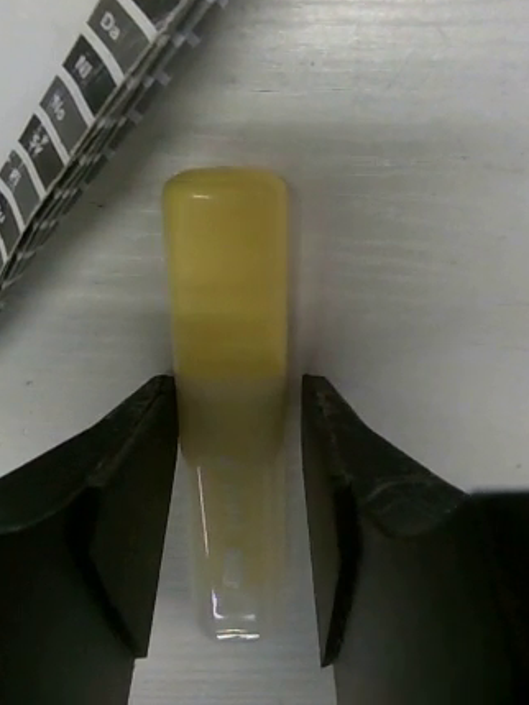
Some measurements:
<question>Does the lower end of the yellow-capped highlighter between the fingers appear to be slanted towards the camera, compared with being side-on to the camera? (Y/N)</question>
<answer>N</answer>
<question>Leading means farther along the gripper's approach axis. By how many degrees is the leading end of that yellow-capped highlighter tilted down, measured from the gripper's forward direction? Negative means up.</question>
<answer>-61</answer>
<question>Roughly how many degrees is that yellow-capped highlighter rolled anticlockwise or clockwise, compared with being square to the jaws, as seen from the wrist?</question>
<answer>anticlockwise by 1 degree</answer>
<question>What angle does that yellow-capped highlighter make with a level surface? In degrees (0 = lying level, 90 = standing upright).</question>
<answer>1 degree</answer>
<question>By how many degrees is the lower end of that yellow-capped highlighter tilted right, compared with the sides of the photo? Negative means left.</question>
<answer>3</answer>
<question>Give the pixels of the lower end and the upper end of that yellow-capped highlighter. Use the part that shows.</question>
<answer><243, 639> and <222, 168></answer>
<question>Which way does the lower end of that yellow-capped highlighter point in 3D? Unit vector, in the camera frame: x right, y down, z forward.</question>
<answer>(0.02, 0.90, 0.43)</answer>
